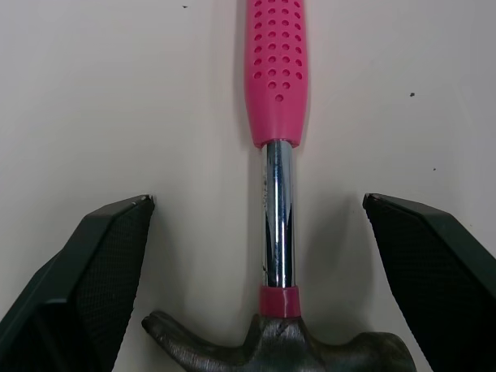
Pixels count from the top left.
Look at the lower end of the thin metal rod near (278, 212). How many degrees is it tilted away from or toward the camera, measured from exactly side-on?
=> Toward by 13°.
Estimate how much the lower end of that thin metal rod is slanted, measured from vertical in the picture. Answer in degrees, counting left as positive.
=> 0
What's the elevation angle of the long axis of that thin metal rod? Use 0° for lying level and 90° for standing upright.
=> 3°.
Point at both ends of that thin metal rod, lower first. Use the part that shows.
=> (279, 286) and (278, 140)
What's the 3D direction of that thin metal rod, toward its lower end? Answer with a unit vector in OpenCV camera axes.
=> x=-0.02, y=0.96, z=-0.29
